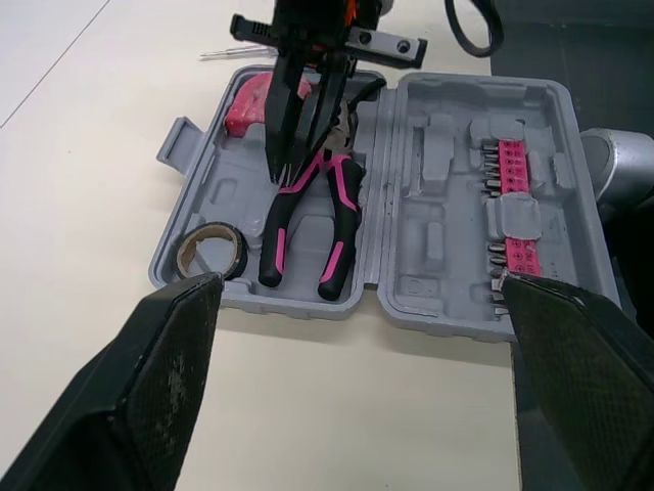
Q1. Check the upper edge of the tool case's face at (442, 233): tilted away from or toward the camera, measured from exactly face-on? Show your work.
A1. Normal (right, down, forward): (-0.05, -0.51, -0.86)
Result: Away.

